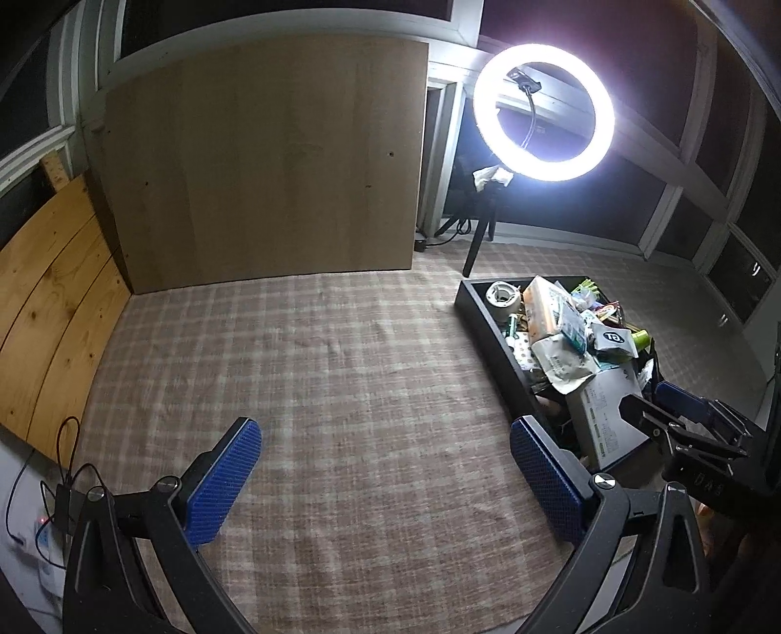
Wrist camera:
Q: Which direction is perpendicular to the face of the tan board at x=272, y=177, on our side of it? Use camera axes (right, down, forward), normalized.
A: [0.20, 0.55, -0.81]
